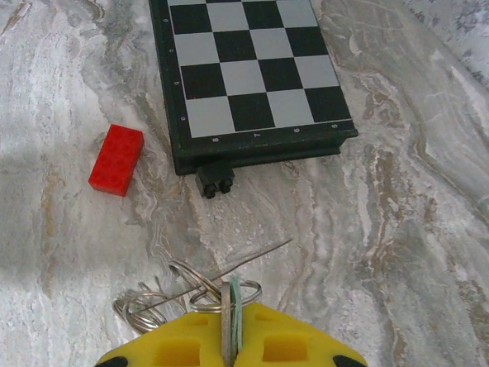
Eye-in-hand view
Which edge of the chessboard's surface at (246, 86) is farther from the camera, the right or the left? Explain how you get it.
Normal (right, down, forward): x=0.16, y=-0.36, z=-0.92
Result: right

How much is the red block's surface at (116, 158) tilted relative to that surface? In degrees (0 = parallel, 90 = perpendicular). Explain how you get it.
Normal (right, down, forward): x=0.16, y=-0.29, z=-0.94
Other normal: x=0.16, y=-0.36, z=-0.92
Result: 4°

